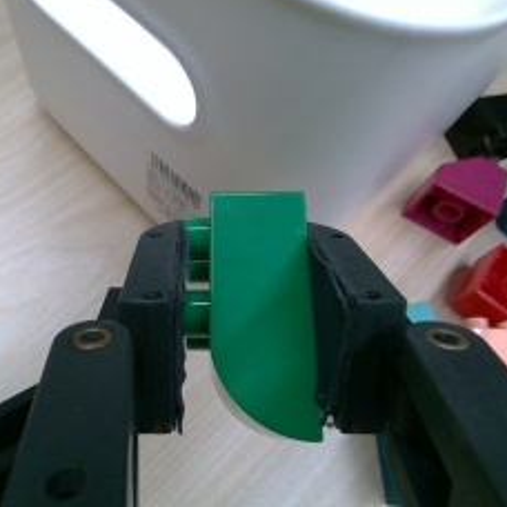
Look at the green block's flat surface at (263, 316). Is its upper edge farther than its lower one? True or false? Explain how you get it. Normal (right, down, forward): [0.03, -0.36, -0.93]
Result: true
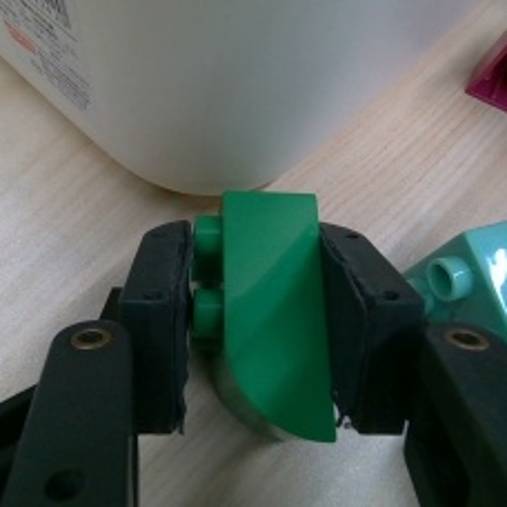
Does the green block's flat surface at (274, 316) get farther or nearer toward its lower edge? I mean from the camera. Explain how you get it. Normal (right, down, forward): [0.19, -0.39, -0.90]
Result: nearer
